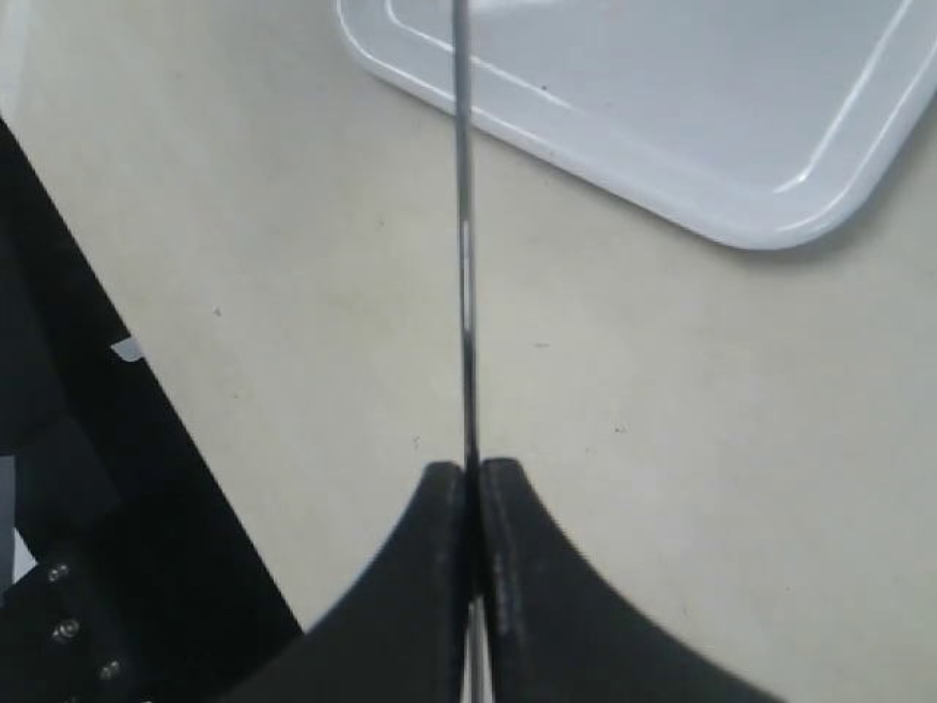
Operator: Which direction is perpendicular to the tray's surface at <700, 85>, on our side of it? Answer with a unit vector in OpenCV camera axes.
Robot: [-0.41, 0.10, -0.91]
